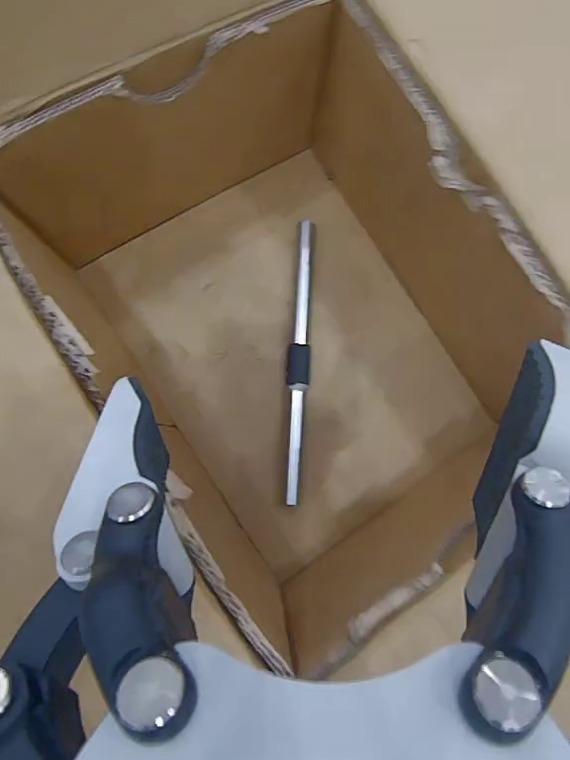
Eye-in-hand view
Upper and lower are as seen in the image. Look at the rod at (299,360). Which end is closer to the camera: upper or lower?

lower

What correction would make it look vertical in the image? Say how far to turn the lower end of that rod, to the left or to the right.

turn it 3 degrees right

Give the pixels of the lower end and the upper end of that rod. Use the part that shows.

(291,506) and (306,220)

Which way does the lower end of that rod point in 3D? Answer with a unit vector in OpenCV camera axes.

(-0.05, 0.99, -0.09)

